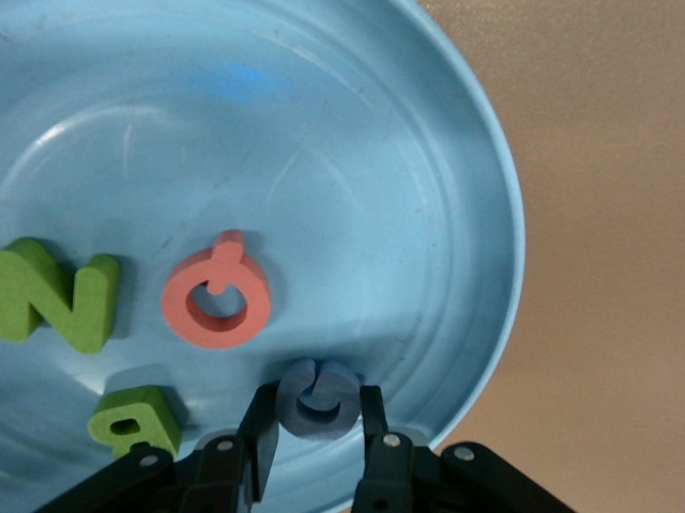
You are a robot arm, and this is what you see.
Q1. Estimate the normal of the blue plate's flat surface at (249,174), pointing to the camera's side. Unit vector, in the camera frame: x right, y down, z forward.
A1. x=0.11, y=0.43, z=-0.89

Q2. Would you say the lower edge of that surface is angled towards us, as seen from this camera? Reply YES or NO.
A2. NO

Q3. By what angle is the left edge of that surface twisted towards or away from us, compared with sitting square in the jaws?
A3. 6° towards

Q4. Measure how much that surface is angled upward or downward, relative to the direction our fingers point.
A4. 20° down

